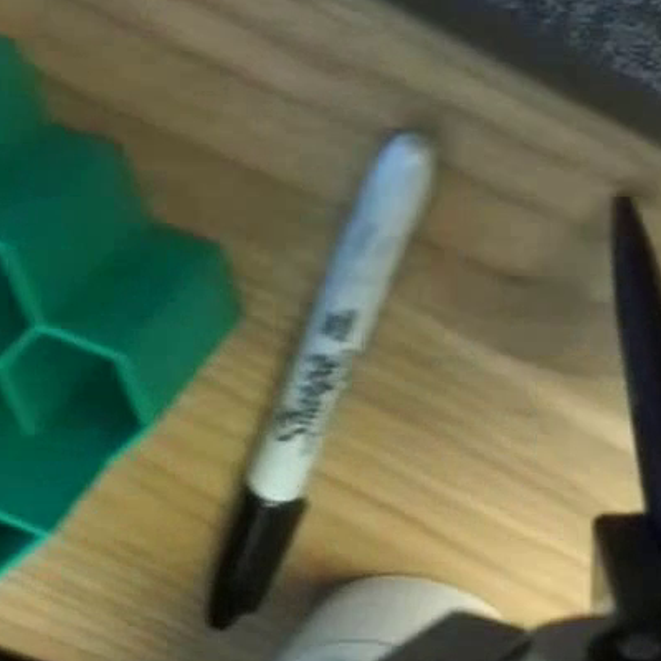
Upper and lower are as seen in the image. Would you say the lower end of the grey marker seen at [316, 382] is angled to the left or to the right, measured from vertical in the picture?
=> To the left
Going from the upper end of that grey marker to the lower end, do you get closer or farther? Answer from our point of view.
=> Farther
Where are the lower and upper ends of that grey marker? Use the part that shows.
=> [218, 628] and [414, 133]
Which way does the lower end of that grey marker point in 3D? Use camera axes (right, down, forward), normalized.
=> x=-0.30, y=0.76, z=0.57
